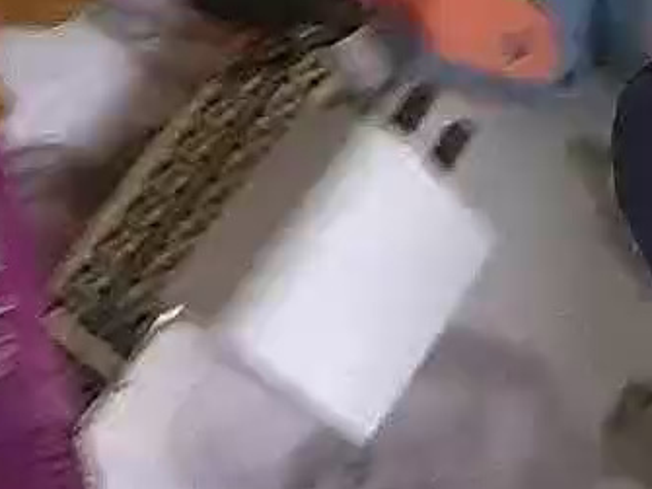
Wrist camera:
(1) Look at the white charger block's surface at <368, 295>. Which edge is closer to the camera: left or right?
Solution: left
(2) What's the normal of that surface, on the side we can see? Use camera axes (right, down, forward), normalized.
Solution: [0.65, 0.27, -0.71]
